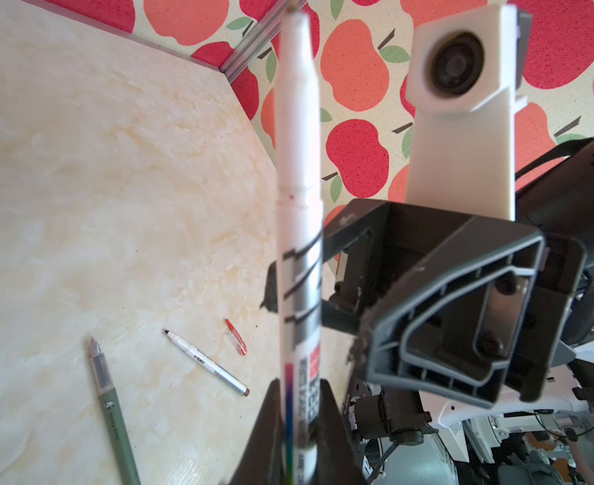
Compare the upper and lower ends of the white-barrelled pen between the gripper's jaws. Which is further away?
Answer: The lower end
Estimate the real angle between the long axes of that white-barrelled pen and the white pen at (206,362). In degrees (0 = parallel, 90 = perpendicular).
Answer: 39°
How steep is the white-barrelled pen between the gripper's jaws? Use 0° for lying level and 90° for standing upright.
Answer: 32°
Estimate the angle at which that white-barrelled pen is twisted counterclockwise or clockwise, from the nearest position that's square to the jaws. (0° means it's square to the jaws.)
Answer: Counterclockwise by 1°
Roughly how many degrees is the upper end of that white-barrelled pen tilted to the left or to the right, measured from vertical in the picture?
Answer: To the left by 1°
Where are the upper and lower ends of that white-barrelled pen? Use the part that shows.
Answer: (295,7) and (301,484)
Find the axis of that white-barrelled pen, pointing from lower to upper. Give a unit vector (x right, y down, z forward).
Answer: (-0.01, -0.95, -0.31)
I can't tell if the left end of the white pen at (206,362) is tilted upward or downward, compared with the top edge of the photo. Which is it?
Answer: Upward
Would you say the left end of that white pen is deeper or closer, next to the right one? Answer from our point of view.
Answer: Closer
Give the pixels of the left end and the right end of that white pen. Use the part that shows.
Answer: (163,330) and (248,394)
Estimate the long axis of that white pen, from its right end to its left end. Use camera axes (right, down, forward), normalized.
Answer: (-0.62, -0.68, -0.39)
